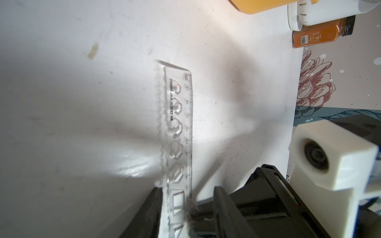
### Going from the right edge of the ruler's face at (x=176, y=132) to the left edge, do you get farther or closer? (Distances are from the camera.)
closer

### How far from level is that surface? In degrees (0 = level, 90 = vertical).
1 deg

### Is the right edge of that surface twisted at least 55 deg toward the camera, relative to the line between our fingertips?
no

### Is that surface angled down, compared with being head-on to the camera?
yes

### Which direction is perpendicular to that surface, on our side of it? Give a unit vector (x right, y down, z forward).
x=0.70, y=0.14, z=-0.70

